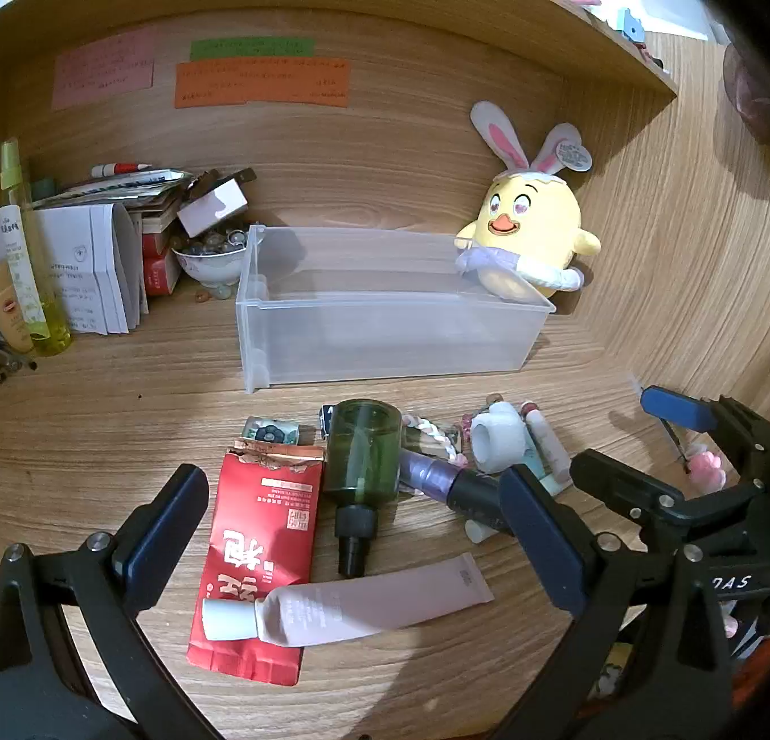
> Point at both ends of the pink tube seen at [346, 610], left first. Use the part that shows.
[202, 623] and [486, 572]
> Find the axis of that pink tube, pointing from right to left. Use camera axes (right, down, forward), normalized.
(-0.91, -0.02, -0.42)
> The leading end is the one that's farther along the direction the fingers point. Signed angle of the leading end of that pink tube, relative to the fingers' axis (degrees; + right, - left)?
72
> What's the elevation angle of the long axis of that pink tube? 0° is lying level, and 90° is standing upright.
7 degrees
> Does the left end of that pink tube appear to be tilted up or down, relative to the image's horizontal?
Down
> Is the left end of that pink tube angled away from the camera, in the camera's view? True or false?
False
